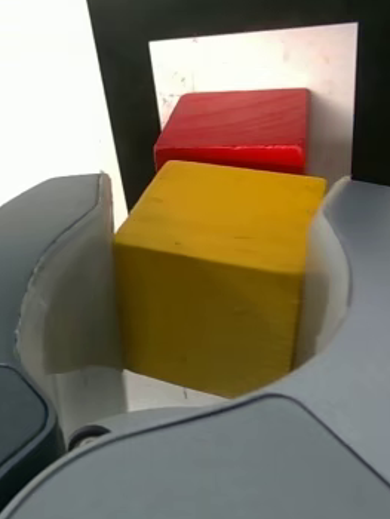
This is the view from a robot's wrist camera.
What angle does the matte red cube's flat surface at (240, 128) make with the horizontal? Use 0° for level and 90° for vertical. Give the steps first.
Normal (right, down, forward): x=-0.08, y=-0.78, z=-0.62
Up: x=-0.19, y=0.60, z=-0.78
Result: 89 deg
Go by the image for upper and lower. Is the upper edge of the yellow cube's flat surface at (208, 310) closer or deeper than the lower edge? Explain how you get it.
Normal (right, down, forward): x=-0.23, y=0.46, z=-0.86
Result: closer
